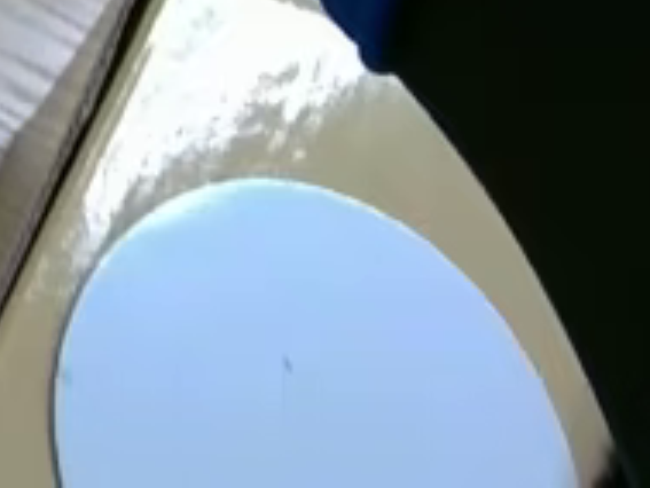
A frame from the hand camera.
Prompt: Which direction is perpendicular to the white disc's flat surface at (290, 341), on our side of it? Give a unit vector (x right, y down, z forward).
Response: (0.37, -0.23, -0.90)

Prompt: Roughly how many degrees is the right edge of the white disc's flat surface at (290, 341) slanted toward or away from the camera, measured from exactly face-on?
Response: Away by 21 deg

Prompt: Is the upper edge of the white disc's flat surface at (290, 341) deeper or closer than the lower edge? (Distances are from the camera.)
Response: Deeper

